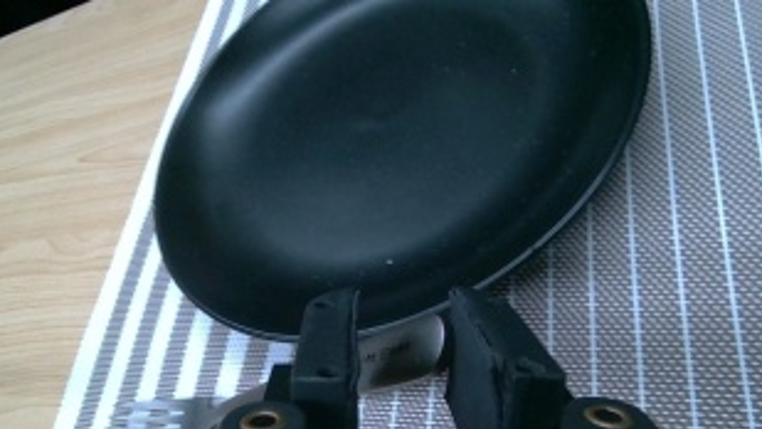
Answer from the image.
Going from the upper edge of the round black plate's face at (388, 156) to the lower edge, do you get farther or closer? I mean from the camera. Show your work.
Normal (right, down, forward): [-0.38, -0.51, -0.77]
Result: closer
